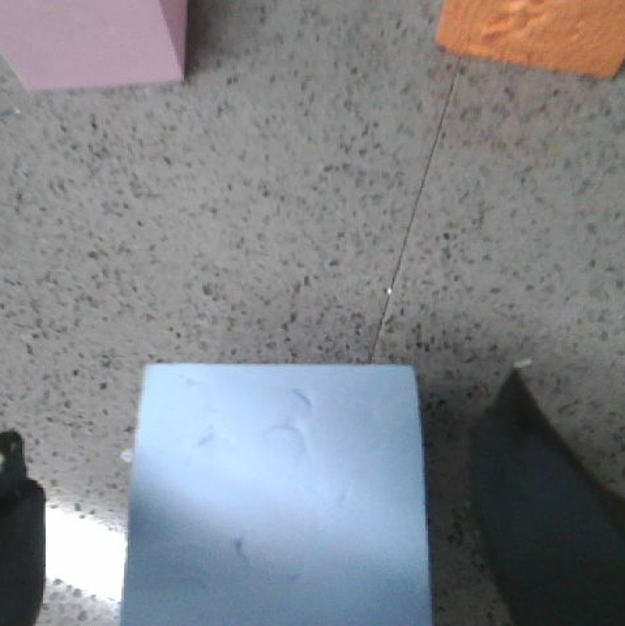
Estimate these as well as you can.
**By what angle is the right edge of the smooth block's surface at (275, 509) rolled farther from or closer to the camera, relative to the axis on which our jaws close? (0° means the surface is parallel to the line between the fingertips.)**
5° closer to the camera

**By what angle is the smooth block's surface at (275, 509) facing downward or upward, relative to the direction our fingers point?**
40° upward

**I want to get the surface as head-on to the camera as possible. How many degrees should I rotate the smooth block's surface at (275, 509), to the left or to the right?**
turn it 3° to the right

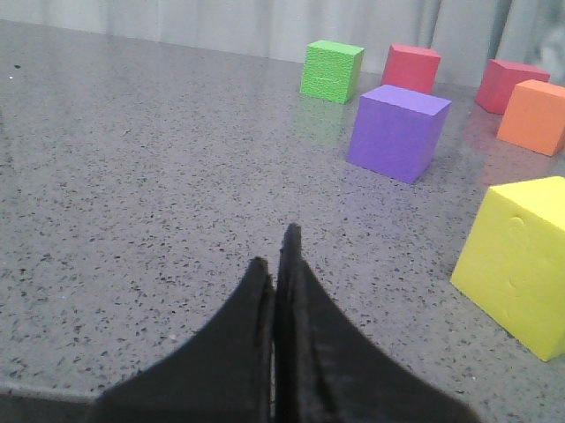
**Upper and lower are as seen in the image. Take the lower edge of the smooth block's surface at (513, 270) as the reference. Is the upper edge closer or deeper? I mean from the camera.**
closer

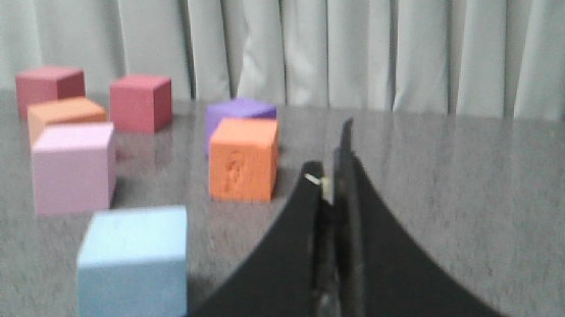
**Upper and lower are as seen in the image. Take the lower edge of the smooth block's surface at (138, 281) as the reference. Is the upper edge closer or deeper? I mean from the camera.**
closer

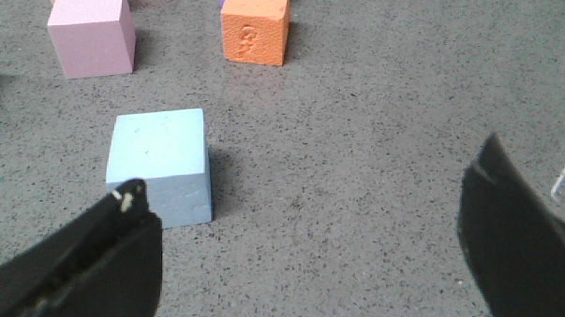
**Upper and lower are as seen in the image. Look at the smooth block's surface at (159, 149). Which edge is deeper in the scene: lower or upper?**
the upper edge

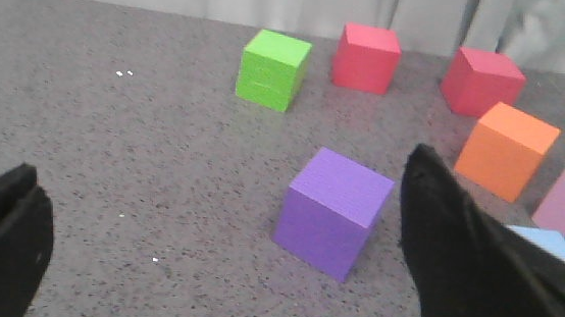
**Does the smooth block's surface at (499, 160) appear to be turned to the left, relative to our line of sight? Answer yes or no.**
yes

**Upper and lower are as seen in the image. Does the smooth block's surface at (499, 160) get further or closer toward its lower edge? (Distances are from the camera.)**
further

